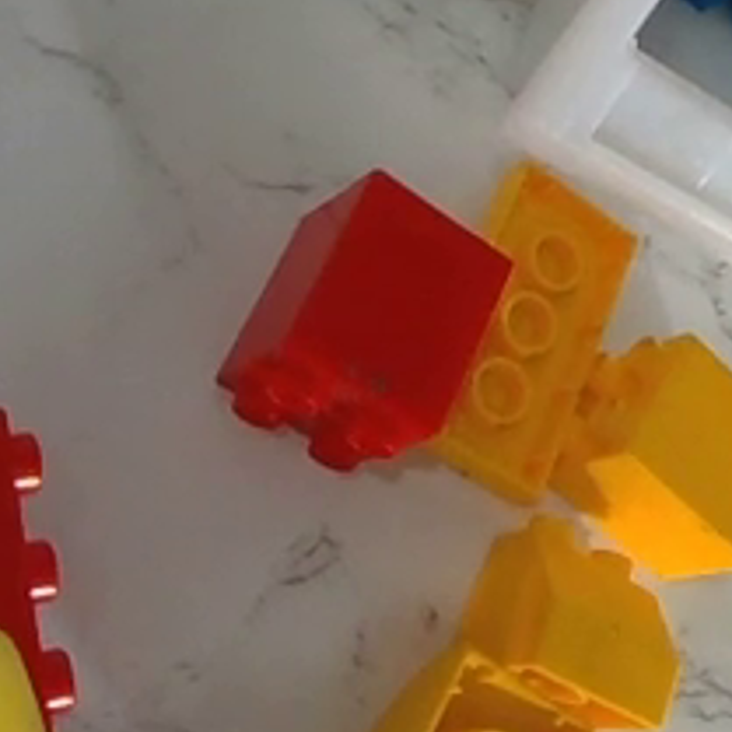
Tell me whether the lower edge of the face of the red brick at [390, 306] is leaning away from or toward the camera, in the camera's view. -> toward
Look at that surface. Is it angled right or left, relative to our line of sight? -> right
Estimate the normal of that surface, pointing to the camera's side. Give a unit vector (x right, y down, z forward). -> [0.42, -0.20, -0.88]
